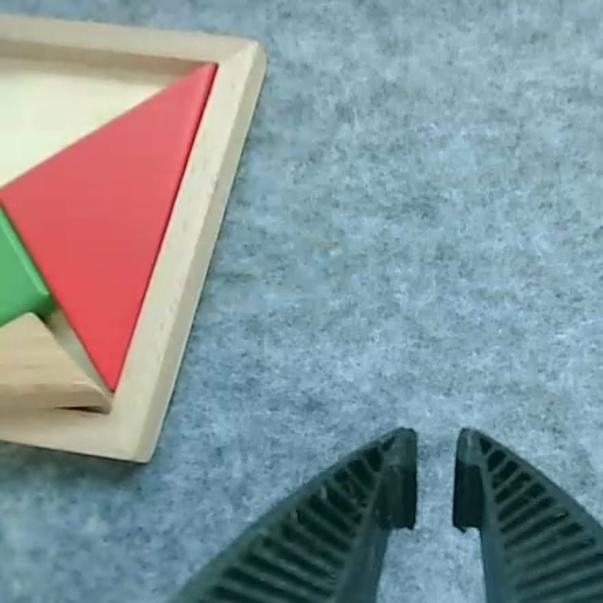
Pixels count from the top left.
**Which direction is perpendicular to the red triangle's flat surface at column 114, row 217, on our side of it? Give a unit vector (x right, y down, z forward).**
x=-0.24, y=-0.33, z=-0.91

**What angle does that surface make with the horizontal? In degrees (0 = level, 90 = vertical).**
1°.

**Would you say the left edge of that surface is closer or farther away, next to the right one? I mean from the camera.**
Farther away.

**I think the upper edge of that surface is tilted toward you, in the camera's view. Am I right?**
No.

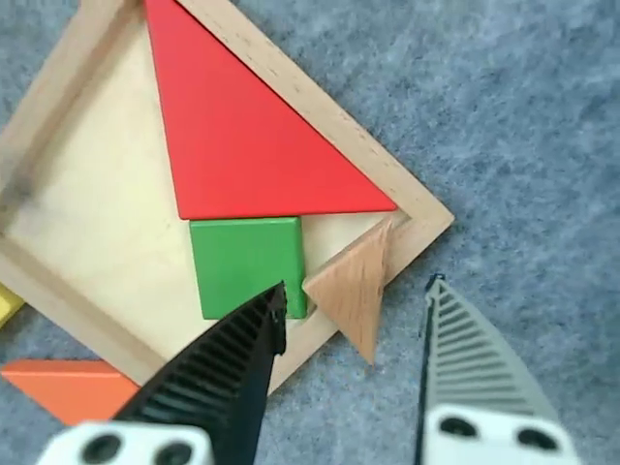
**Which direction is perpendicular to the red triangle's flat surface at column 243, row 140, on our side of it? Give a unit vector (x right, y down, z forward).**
x=-0.07, y=0.29, z=-0.95

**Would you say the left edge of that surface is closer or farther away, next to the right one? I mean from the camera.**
Farther away.

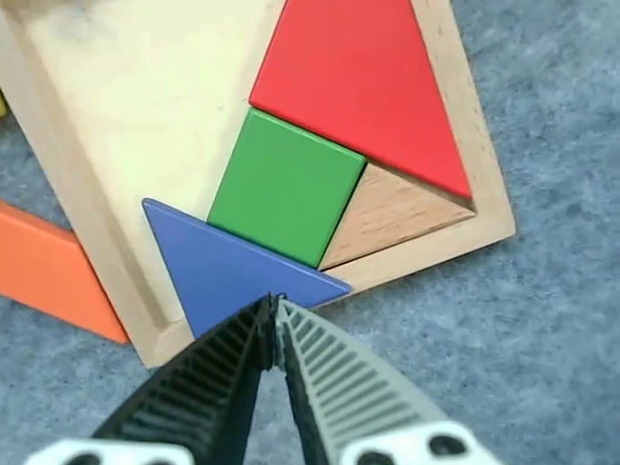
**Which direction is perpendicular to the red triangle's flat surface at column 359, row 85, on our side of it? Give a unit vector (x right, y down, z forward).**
x=0.02, y=0.18, z=-0.98

